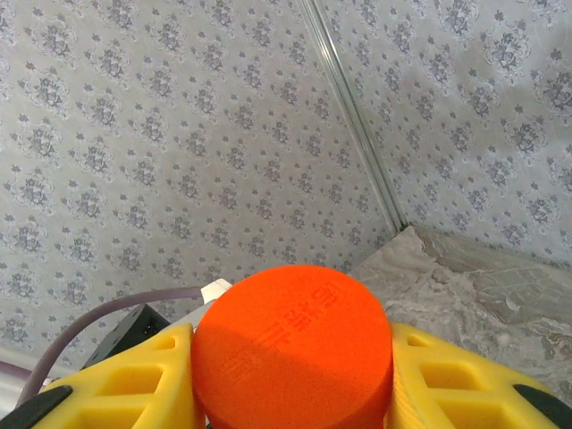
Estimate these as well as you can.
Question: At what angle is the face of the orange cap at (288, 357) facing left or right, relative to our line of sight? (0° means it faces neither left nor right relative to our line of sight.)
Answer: 5° left

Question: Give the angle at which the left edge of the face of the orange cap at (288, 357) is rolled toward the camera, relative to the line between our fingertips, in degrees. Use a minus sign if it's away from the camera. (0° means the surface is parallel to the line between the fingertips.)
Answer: -4

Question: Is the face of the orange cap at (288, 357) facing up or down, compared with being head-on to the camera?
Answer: Up

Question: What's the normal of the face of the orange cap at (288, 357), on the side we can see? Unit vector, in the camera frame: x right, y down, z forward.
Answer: [-0.08, -0.77, -0.63]

